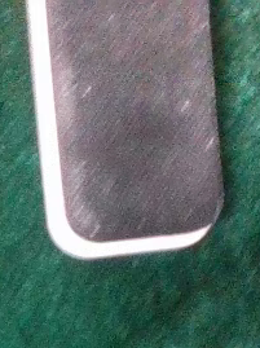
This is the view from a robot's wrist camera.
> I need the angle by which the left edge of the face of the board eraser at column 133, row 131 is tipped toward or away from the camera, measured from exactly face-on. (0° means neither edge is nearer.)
Toward by 15 degrees
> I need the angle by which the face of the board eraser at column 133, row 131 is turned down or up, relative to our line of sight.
Up by 7 degrees
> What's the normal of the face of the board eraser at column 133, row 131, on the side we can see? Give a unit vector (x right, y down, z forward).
[0.26, -0.06, -0.96]
